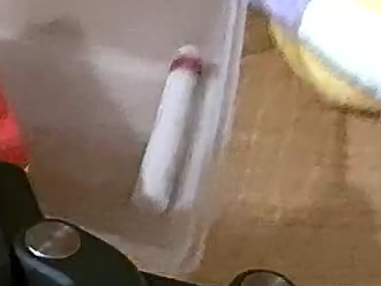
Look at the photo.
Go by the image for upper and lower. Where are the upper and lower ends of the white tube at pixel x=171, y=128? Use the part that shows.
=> x=190, y=47 and x=149, y=209
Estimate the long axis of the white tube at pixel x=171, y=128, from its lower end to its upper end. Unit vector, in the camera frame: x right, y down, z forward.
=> (0.15, -0.74, 0.65)
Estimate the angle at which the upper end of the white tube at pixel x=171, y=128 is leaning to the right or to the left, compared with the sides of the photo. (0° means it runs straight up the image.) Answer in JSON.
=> {"direction": "right", "degrees": 14}
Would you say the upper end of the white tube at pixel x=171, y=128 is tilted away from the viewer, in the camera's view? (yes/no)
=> Yes.
